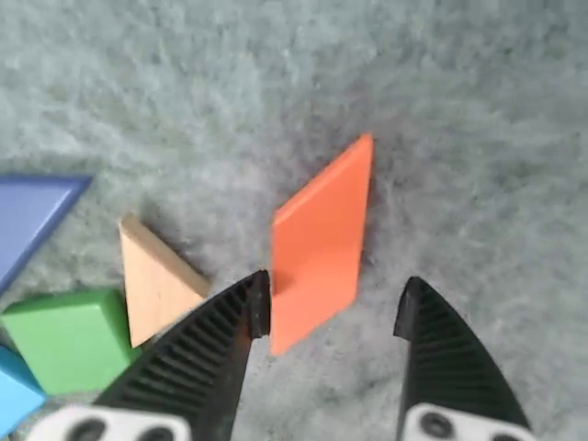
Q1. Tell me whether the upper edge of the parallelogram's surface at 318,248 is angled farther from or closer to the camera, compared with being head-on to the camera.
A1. Closer to the camera

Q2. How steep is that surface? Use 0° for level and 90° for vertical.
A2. 4 degrees

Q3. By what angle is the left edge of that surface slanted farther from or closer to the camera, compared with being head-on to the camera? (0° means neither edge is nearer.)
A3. Closer to the camera by 6 degrees

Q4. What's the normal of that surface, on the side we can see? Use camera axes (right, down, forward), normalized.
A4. [0.05, 0.44, -0.90]

